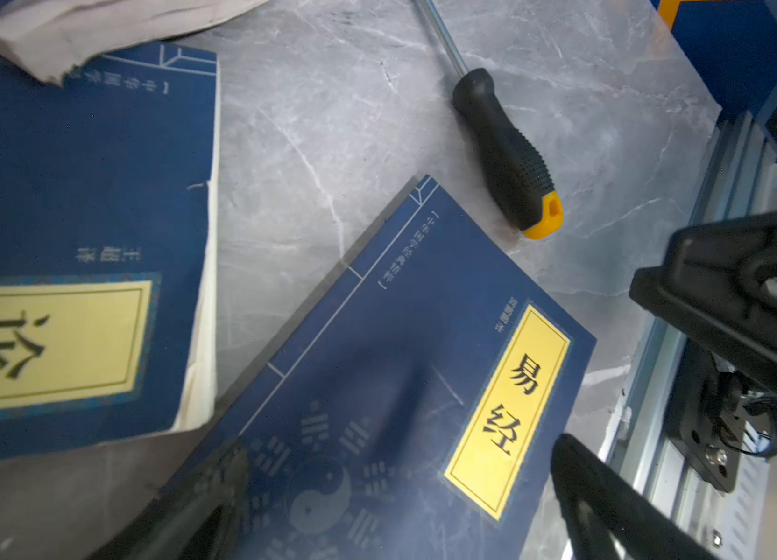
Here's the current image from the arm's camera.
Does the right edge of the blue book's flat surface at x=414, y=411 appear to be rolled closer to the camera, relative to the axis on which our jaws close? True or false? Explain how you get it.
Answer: Normal (right, down, forward): x=0.30, y=-0.23, z=-0.93
Line between the fingertips: x=1.00, y=0.00, z=-0.03
Result: False
